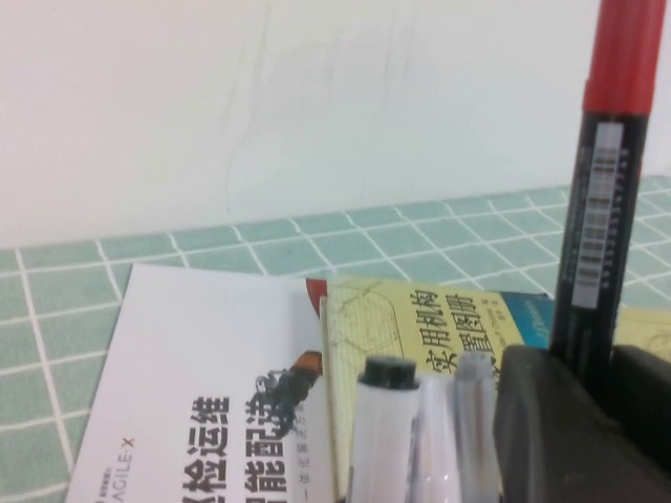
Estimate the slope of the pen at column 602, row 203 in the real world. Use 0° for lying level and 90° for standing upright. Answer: 69°
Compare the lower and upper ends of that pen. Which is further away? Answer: the lower end
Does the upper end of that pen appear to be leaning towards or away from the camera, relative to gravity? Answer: away from the camera
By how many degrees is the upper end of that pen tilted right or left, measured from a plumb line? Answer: left by 16°
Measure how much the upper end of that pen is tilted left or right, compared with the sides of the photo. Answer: right by 8°
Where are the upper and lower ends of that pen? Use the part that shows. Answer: column 630, row 0 and column 576, row 392
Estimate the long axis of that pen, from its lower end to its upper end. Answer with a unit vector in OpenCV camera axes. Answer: x=0.04, y=-0.97, z=-0.23
